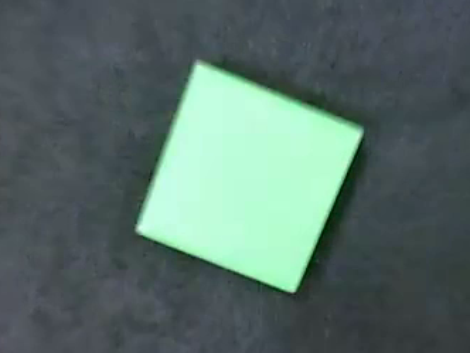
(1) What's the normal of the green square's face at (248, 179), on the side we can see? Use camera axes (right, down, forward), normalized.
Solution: x=-0.03, y=0.03, z=-1.00
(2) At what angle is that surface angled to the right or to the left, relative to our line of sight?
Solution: 0 deg
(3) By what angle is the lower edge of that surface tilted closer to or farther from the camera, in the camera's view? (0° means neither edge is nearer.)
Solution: farther from the camera by 2 deg
